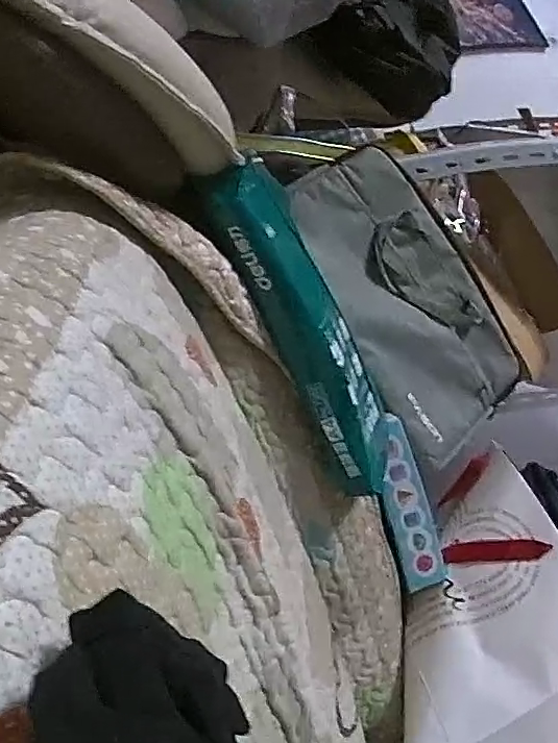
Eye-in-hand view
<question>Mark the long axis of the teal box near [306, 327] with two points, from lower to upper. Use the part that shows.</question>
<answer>[369, 494] and [220, 170]</answer>
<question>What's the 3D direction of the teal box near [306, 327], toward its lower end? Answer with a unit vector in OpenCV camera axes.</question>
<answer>x=0.36, y=0.89, z=0.29</answer>
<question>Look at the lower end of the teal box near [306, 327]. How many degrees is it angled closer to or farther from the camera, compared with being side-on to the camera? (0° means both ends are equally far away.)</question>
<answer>Farther by 15°.</answer>
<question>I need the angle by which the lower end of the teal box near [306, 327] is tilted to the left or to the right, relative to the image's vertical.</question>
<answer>Right by 25°.</answer>
